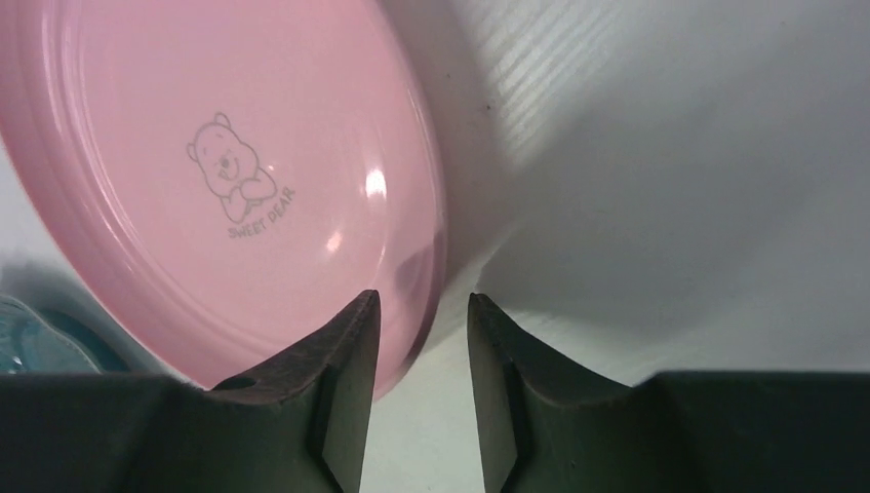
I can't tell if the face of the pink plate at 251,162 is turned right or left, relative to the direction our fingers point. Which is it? Left
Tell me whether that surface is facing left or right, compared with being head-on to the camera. Left
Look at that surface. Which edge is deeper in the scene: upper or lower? Lower
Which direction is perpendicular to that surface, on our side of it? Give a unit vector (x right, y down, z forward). [-0.38, 0.42, -0.83]
